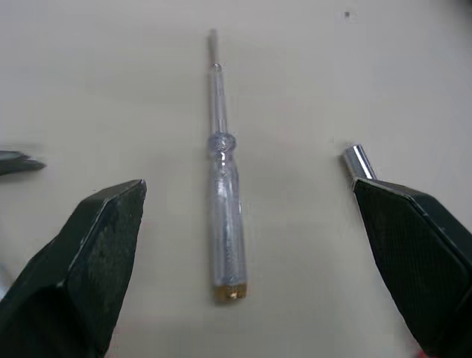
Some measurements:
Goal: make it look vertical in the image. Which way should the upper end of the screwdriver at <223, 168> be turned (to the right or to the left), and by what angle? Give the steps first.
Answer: Ends: upper <212, 30>; lower <233, 301>
Result: turn it 4 degrees to the right
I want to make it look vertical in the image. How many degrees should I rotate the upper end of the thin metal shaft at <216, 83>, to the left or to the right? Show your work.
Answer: Ends: upper <212, 29>; lower <220, 132>
Result: turn it 4 degrees to the right
